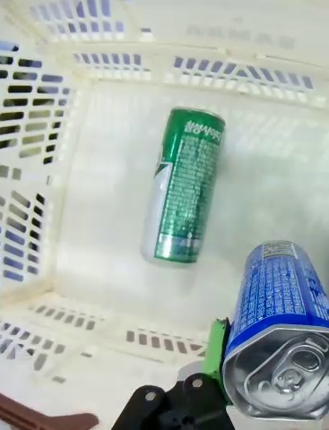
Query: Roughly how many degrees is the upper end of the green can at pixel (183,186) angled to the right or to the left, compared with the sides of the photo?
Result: 11 degrees to the right
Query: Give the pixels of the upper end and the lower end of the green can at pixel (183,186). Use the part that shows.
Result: (200,110) and (170,263)
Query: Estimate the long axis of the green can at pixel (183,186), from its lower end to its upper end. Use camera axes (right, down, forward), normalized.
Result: (0.18, -0.98, -0.05)
